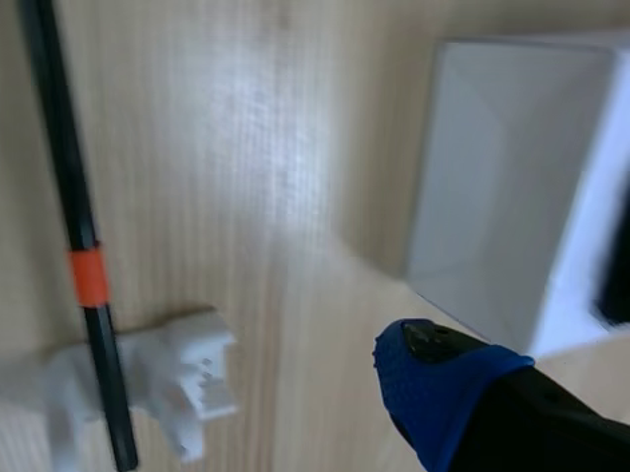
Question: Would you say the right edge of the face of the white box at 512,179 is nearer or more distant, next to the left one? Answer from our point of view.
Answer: Nearer

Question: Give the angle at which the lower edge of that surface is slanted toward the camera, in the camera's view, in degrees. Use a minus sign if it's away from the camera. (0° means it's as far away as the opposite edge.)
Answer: -7

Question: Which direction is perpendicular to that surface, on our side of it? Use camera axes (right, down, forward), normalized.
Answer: [-0.88, 0.15, -0.44]

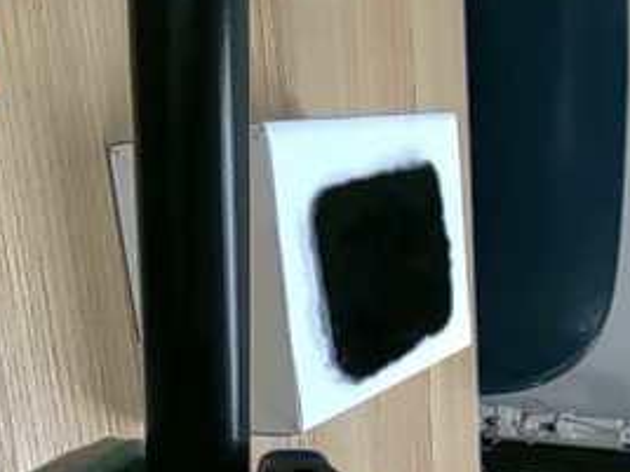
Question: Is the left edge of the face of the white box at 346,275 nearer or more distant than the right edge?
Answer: Nearer

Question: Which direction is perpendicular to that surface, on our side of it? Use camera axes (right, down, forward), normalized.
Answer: [0.76, -0.05, -0.65]

